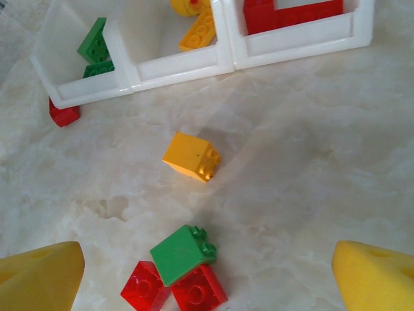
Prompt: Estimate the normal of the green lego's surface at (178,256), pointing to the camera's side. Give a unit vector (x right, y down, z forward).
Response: x=-0.34, y=-0.39, z=-0.85

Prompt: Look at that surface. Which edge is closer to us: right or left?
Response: The right edge

